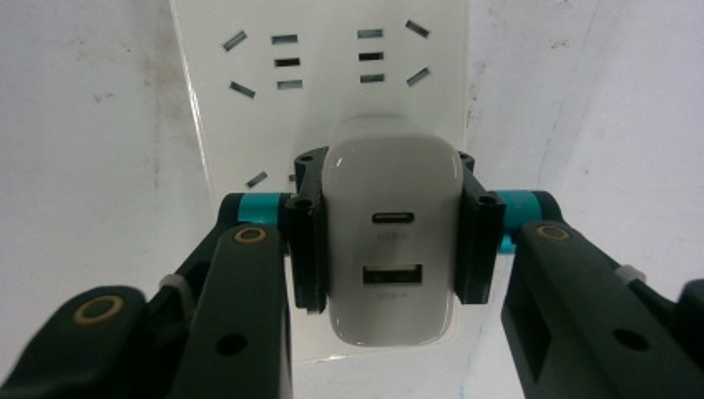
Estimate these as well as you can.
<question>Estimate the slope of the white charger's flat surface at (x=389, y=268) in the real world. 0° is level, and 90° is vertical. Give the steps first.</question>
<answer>Normal (right, down, forward): x=-0.02, y=0.32, z=-0.95
Up: x=0.09, y=0.32, z=-0.94
Result: 7 deg</answer>
